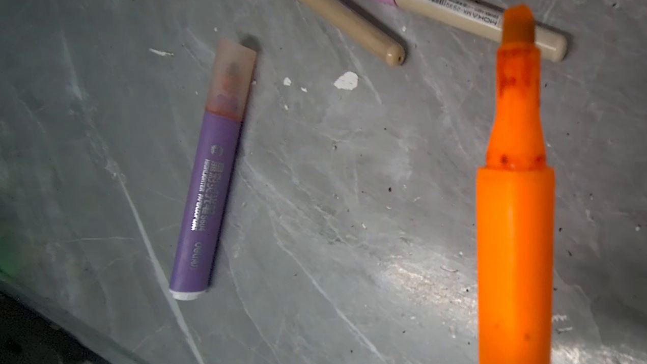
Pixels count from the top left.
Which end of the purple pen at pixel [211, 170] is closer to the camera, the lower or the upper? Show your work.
Ends: upper [237, 43]; lower [185, 300]
Axis, lower to upper (right, down, forward): [0.23, -0.96, -0.18]
Result: Upper.
